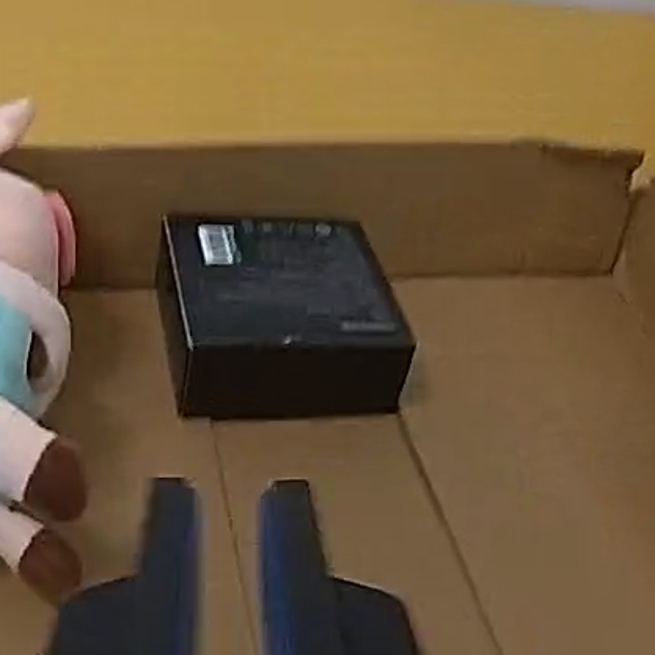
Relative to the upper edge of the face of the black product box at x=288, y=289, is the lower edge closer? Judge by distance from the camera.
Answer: yes
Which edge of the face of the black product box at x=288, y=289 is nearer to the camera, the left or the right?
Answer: left
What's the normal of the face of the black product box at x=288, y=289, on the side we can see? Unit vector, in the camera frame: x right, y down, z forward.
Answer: (0.19, -0.76, -0.62)
